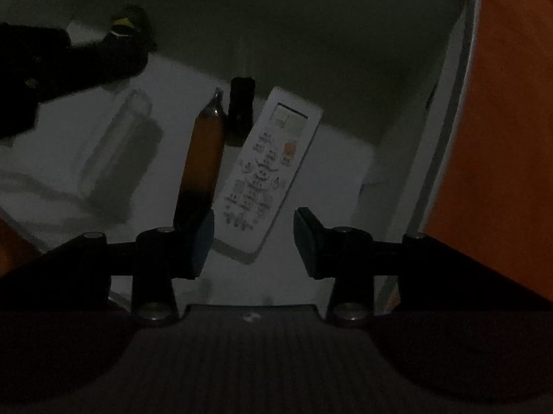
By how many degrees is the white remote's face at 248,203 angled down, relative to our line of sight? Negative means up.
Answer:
1
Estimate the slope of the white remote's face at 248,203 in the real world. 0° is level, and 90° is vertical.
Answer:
4°
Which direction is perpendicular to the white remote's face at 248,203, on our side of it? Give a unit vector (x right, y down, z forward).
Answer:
x=0.10, y=0.02, z=-0.99
